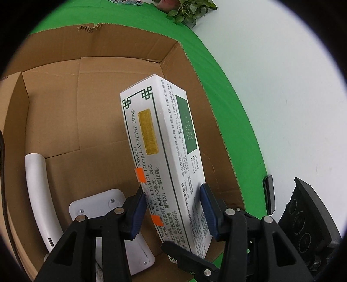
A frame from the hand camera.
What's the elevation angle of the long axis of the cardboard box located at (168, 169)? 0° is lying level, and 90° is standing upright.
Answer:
15 degrees.
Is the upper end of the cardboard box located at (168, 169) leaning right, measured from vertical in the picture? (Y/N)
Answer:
N
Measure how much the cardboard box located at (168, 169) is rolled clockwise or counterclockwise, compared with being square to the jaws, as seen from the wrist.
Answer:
11 degrees counterclockwise.
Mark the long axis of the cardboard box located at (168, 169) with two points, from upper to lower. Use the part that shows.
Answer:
(150, 75) and (190, 261)
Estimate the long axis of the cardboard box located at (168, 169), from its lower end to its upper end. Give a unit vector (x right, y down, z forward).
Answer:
x=-0.19, y=-0.98, z=-0.05
